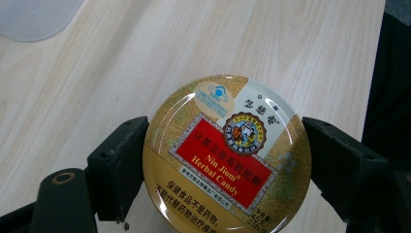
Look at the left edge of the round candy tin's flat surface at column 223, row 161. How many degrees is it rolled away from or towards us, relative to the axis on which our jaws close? Towards us by 1 degree.
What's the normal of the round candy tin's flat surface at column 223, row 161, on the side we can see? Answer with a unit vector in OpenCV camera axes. [0.01, -0.12, -0.99]
